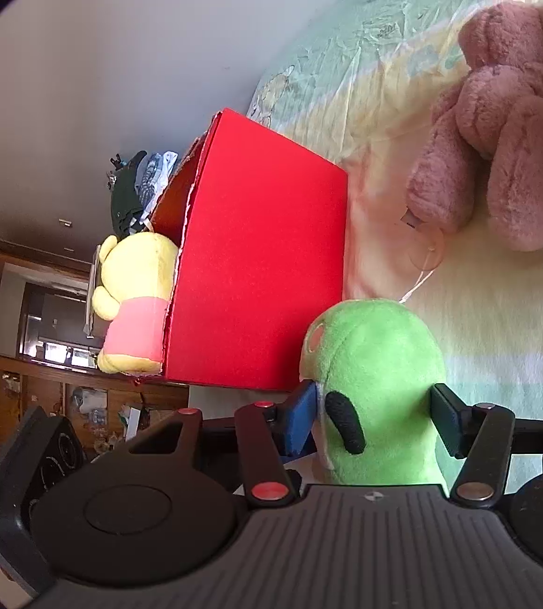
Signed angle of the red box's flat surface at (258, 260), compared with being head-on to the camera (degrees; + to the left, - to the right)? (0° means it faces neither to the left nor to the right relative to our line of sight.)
-30
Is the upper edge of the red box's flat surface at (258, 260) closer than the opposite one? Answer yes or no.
no
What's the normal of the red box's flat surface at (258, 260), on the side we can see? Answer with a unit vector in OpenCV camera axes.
[0.52, -0.15, -0.84]
